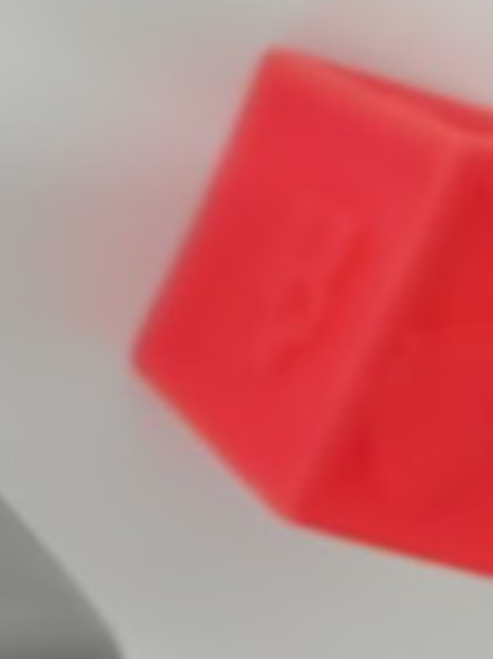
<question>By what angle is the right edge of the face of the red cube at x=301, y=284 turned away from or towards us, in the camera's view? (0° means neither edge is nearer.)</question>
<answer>Towards us by 57°.</answer>
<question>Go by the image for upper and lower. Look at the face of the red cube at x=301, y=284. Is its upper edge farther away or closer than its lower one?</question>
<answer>Farther away.</answer>
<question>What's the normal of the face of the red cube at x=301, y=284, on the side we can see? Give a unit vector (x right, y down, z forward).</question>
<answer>(-0.82, -0.25, -0.51)</answer>
